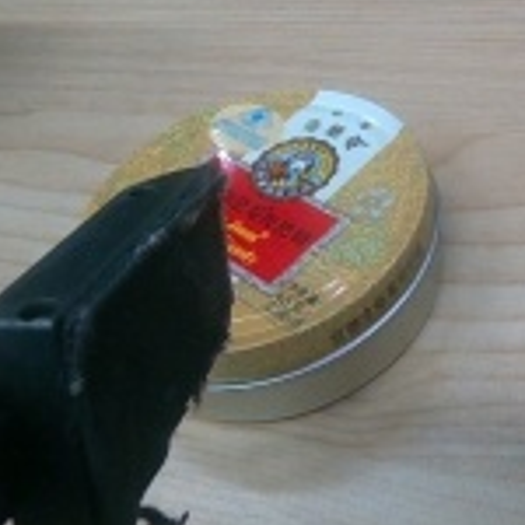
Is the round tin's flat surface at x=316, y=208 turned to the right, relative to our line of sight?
Nope.
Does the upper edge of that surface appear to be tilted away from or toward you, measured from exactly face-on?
Away.
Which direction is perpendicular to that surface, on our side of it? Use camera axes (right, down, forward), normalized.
x=-0.27, y=-0.64, z=-0.72
